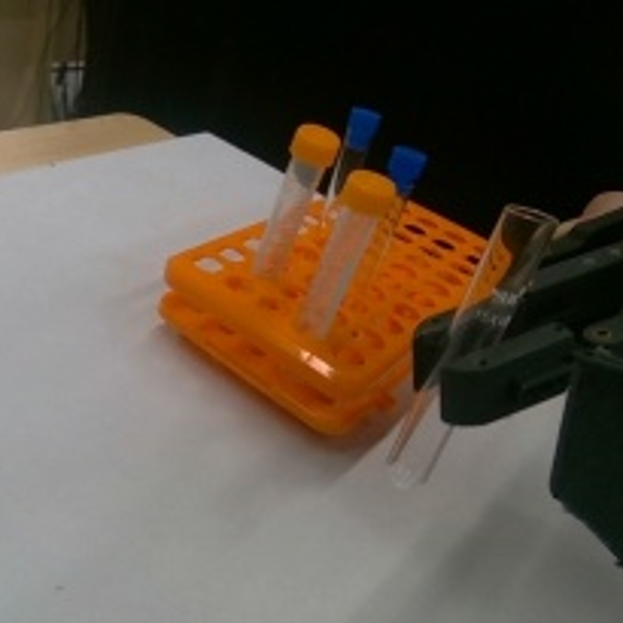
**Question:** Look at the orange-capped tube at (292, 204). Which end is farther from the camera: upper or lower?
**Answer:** Lower.

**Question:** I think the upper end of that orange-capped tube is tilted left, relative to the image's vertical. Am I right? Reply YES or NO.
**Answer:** NO

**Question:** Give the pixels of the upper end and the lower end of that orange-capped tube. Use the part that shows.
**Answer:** (322, 126) and (263, 277)

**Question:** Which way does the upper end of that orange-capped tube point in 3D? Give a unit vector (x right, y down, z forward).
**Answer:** x=0.34, y=-0.73, z=-0.59

